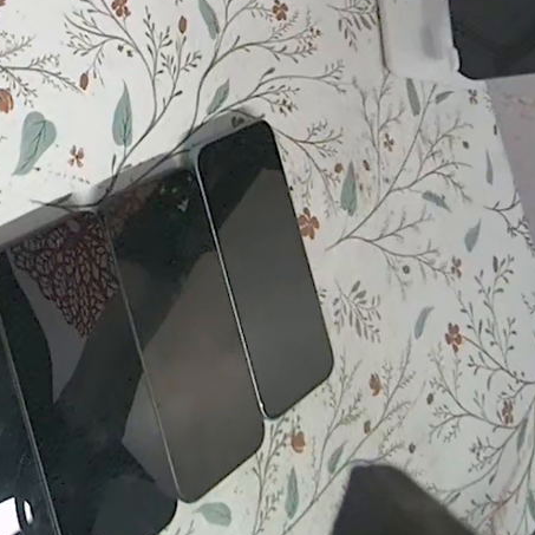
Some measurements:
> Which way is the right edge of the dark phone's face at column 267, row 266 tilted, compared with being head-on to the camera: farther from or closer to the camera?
farther
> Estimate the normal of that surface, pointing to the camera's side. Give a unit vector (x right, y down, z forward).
[0.78, 0.00, -0.62]
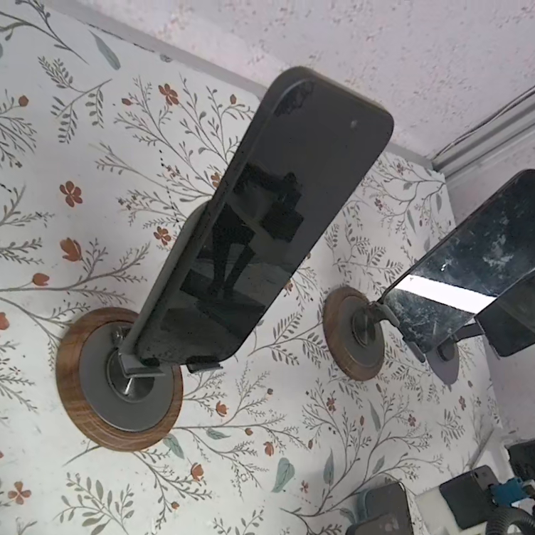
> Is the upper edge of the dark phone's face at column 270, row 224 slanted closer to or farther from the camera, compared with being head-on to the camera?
closer
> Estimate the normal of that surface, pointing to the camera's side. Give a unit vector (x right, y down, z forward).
[0.49, 0.67, -0.57]
